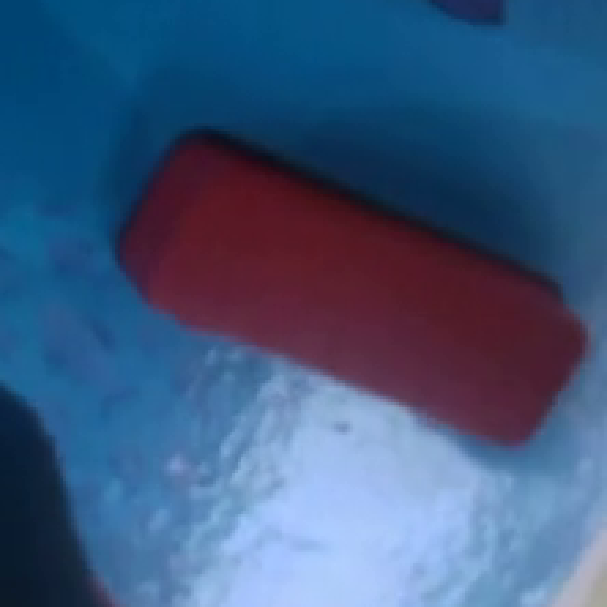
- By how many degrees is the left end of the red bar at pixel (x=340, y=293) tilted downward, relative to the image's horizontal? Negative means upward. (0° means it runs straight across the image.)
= -23
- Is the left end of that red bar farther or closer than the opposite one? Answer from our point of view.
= Closer.
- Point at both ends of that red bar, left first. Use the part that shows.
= (x=134, y=205) and (x=565, y=390)
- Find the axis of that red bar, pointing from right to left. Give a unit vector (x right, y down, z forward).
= [-0.86, -0.39, -0.32]
